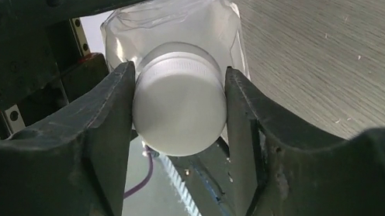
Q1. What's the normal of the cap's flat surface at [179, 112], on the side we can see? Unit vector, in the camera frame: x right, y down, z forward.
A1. (0.04, 0.36, -0.93)

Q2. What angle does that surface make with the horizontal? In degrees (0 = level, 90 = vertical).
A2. 63°

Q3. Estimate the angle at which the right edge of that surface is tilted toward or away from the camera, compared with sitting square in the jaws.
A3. away by 2°

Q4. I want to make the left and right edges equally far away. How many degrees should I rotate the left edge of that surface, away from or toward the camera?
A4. 0°

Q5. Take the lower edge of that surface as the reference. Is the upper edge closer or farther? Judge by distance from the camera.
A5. closer

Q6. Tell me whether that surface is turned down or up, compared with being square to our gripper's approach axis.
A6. up

